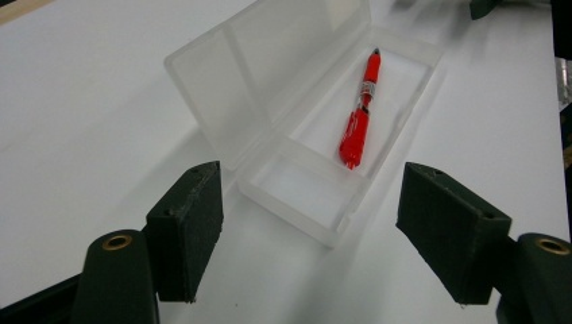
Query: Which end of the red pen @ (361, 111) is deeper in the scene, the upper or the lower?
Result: the upper end
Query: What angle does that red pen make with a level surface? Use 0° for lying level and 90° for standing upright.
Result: 1 deg
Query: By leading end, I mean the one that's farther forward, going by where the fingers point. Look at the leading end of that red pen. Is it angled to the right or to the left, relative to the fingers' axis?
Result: to the right
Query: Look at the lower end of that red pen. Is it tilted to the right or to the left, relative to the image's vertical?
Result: to the left
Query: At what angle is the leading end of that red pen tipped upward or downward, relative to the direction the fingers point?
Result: upward by 37 deg
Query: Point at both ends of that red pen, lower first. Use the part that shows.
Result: (346, 168) and (378, 49)
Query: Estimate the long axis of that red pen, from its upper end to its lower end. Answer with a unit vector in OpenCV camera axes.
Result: x=-0.33, y=0.77, z=-0.55
